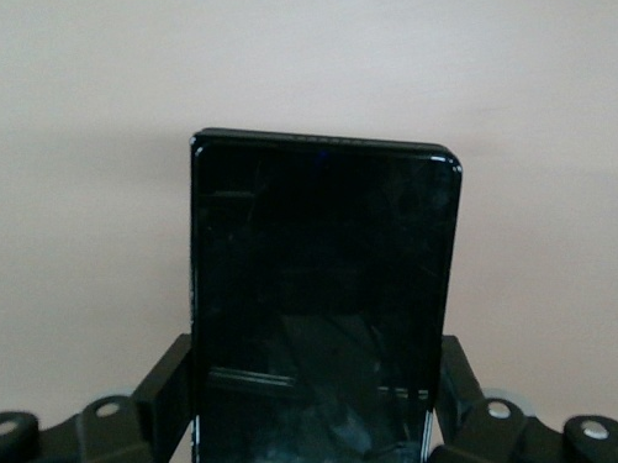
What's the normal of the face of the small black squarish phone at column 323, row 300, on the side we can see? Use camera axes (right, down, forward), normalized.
x=-0.11, y=0.28, z=-0.95
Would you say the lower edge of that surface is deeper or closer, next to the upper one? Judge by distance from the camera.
deeper
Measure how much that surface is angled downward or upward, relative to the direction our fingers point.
4° downward
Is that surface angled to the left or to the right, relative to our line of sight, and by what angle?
5° to the left
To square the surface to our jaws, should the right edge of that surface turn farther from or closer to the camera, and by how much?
turn it 2° farther from the camera
